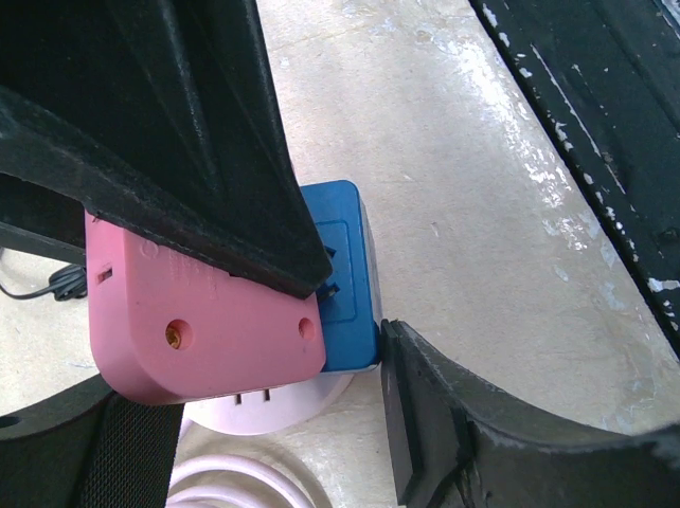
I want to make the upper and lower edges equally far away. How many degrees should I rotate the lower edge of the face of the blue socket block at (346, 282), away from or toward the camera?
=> turn it 11° away from the camera
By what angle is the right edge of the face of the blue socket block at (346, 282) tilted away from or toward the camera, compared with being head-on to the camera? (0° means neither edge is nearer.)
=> 4° toward
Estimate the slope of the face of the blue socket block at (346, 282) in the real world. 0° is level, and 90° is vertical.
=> 10°
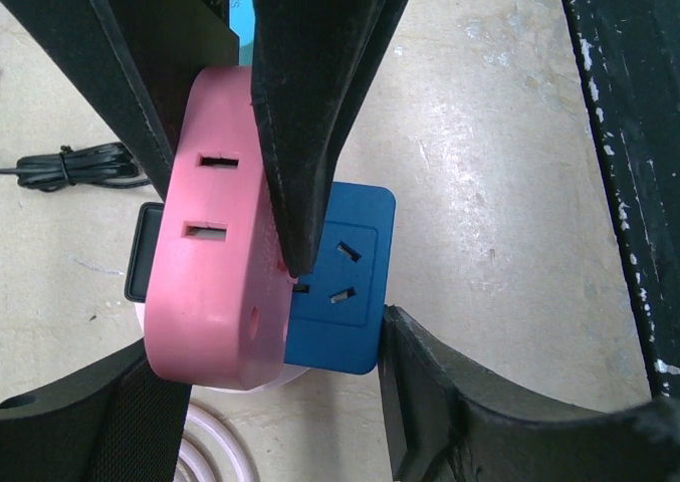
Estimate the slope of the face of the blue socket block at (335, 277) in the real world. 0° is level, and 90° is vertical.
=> 2°
